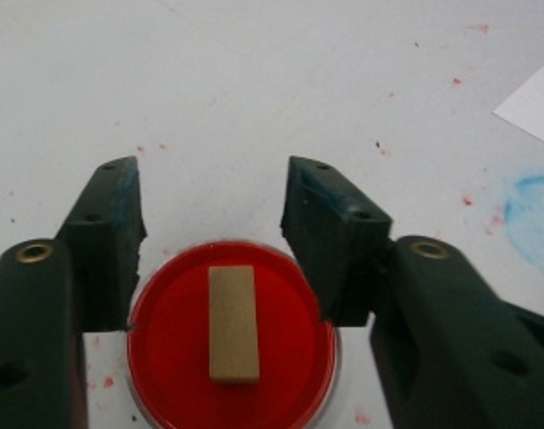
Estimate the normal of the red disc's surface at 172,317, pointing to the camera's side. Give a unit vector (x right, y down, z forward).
(0.06, -0.47, -0.88)

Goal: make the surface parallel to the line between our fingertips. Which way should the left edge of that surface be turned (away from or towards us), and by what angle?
Turn it 7 degrees towards us.

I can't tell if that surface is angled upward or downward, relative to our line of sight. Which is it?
Upward.

